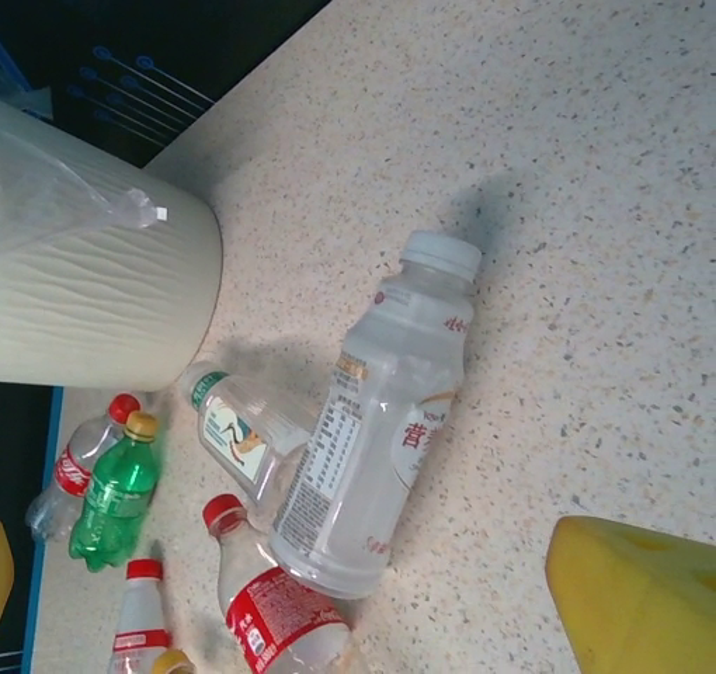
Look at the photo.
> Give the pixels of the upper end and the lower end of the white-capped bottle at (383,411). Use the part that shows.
(449,237) and (314,588)
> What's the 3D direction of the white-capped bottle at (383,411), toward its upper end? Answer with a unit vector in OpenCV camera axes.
[0.34, -0.94, -0.02]
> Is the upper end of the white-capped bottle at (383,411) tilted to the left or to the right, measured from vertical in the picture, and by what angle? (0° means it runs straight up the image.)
to the right by 21 degrees
